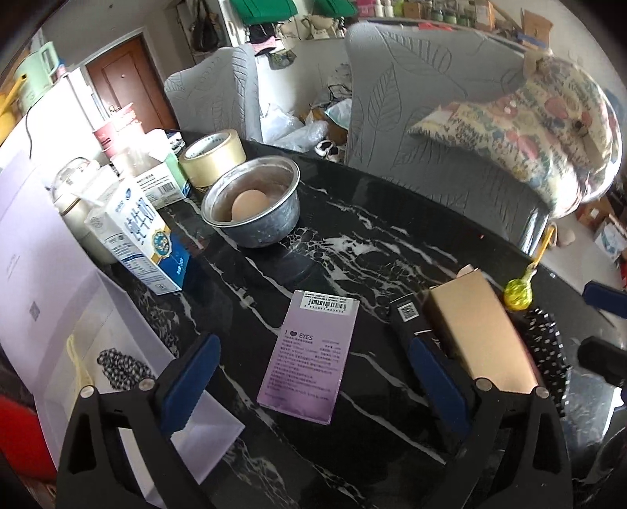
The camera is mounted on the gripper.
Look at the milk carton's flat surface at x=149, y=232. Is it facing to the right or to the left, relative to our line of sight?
right
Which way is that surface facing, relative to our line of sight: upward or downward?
up
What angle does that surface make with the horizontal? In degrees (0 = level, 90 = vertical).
89 degrees
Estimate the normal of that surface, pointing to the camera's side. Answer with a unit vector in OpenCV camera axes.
(0.98, -0.16, -0.10)
